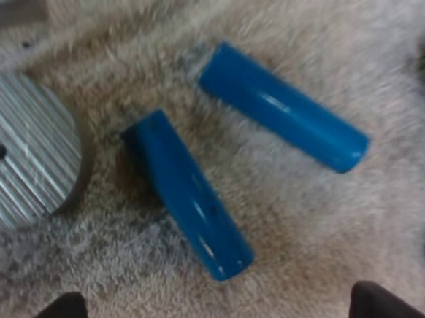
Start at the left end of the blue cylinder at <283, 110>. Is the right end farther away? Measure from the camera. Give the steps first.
Ends: right <359, 161>; left <210, 60>
Axis, left to right (right, down, forward): [0.83, 0.54, 0.12]
Result: Yep.

